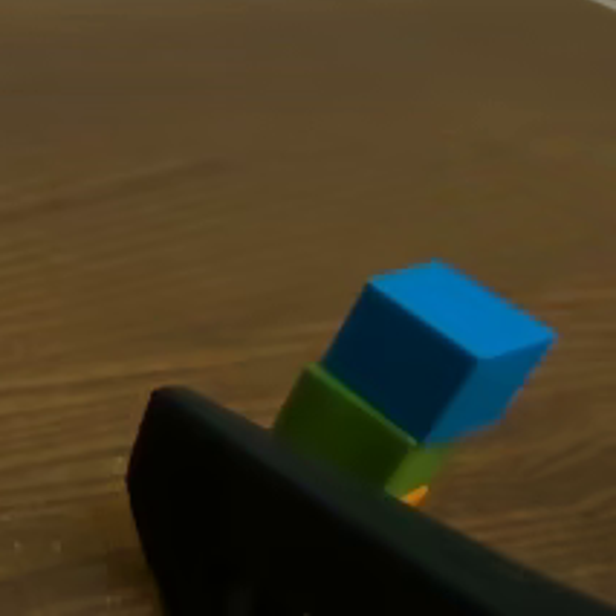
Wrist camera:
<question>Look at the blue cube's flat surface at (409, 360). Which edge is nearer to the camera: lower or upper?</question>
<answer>Upper.</answer>
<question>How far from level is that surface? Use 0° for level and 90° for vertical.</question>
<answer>88 degrees.</answer>
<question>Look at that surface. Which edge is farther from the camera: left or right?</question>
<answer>Left.</answer>
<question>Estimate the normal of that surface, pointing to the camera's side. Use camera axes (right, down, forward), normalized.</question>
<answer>x=-0.57, y=0.27, z=-0.77</answer>
